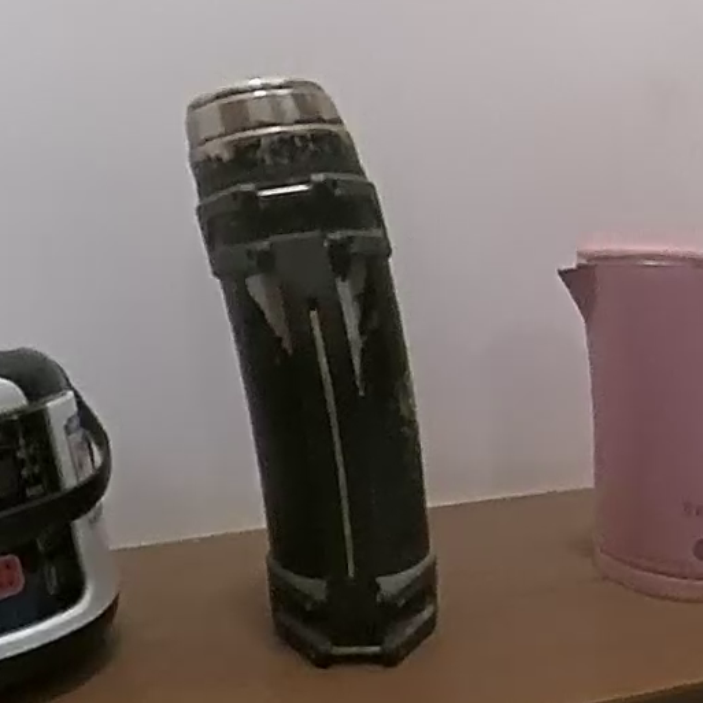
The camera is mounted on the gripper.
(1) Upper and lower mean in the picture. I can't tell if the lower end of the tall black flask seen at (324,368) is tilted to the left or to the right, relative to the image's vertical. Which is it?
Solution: right
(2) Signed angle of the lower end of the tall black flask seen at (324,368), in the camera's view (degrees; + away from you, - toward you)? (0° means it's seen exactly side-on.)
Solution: 5
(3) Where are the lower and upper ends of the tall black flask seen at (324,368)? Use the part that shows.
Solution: (354,663) and (248,82)
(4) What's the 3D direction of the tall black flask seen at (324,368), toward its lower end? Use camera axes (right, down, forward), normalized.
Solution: (0.14, 0.99, 0.06)
